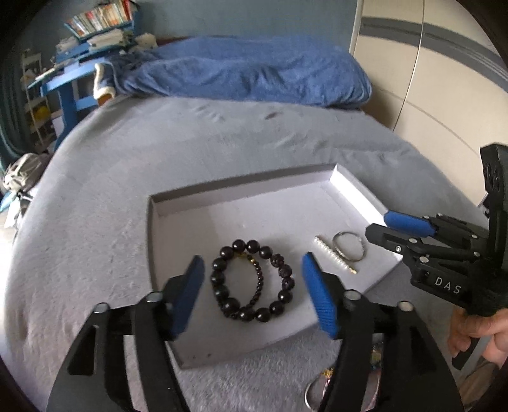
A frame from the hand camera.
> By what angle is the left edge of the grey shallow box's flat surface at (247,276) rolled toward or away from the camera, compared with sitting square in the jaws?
5° toward the camera
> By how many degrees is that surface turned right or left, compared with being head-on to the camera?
5° right
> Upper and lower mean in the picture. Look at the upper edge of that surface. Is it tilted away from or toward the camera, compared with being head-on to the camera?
Away from the camera
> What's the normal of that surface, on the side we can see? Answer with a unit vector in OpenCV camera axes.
[0.10, -0.71, -0.70]
